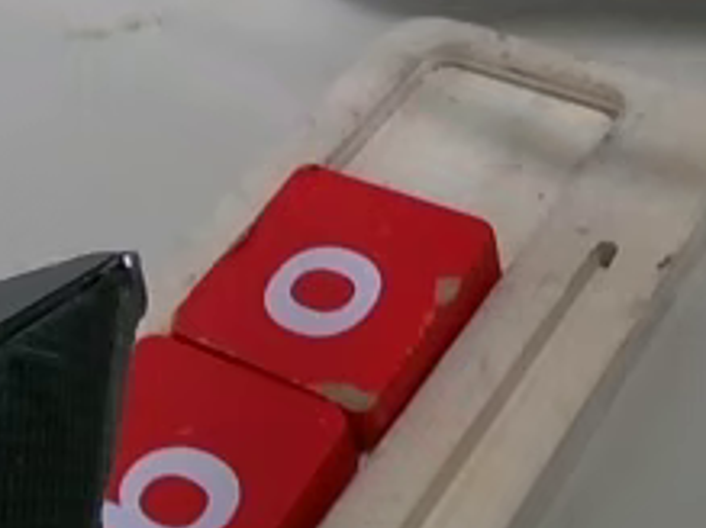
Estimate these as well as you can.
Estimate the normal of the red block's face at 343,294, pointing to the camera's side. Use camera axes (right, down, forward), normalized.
[-0.17, -0.66, -0.73]
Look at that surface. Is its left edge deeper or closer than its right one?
Deeper
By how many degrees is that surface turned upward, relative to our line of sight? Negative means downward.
41
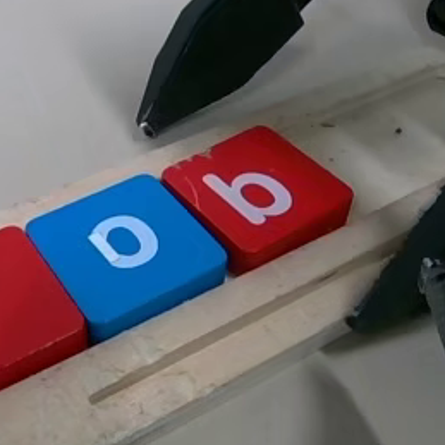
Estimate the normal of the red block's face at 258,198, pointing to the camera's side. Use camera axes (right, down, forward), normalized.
[0.09, -0.71, -0.70]
